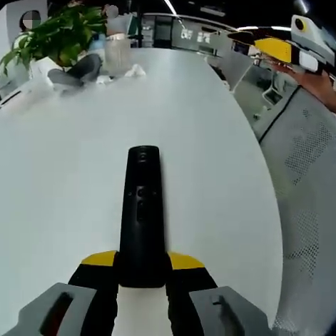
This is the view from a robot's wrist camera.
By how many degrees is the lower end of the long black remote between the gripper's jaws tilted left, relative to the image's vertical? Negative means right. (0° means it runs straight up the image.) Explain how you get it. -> Ends: lower (140, 287); upper (145, 145)
Result: 2
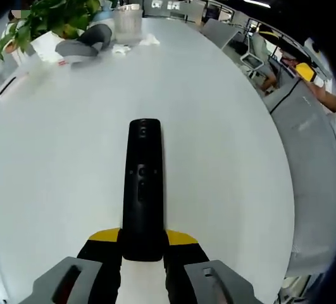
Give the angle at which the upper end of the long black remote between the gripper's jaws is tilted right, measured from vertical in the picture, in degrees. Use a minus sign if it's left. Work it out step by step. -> Ends: upper (145, 119); lower (142, 261)
Result: 1
